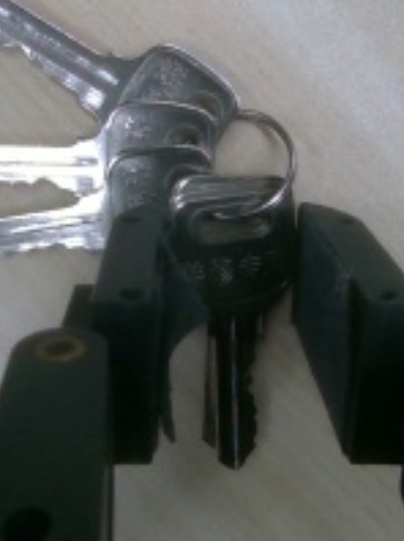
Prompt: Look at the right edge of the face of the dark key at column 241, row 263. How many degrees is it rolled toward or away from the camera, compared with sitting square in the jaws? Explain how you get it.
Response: Normal (right, down, forward): [0.17, 0.27, -0.95]
Line between the fingertips: [1.00, 0.00, 0.05]
Result: away by 7 degrees

